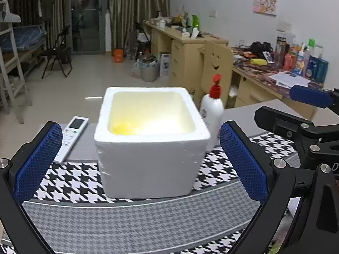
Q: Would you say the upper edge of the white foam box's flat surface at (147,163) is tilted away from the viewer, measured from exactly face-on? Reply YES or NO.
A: NO
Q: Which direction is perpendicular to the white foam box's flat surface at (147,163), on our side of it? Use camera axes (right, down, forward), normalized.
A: [0.17, 0.60, -0.78]
